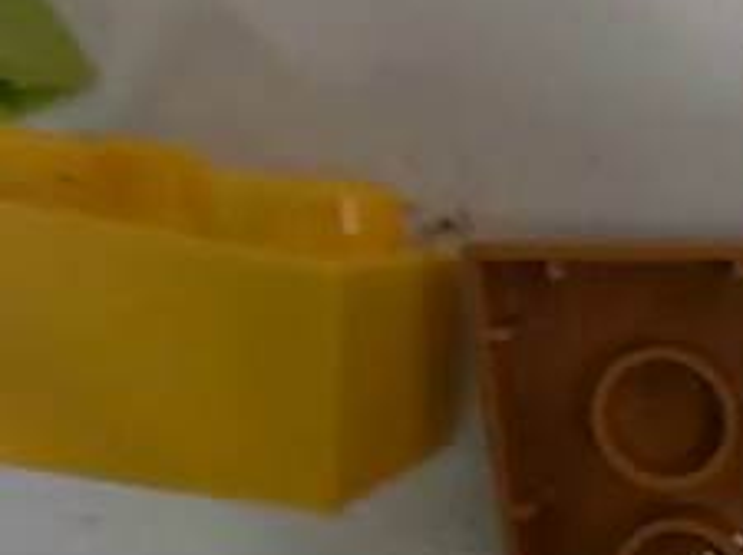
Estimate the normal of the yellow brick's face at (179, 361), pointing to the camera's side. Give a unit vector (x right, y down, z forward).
x=-0.31, y=0.07, z=-0.95
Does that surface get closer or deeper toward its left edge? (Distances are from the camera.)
deeper
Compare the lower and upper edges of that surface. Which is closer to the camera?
the upper edge
